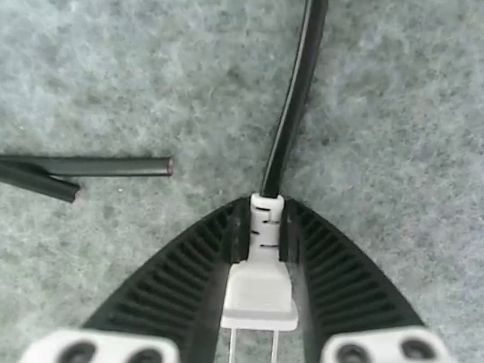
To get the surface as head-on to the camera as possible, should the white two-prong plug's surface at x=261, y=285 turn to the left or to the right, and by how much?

Turn it to the right by 3 degrees

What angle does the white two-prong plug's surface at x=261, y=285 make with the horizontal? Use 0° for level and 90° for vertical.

12 degrees

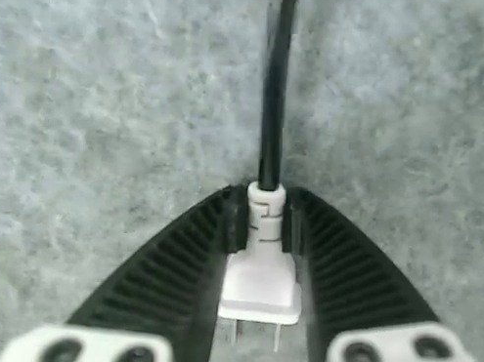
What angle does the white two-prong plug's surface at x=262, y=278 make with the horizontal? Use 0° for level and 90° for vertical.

6 degrees

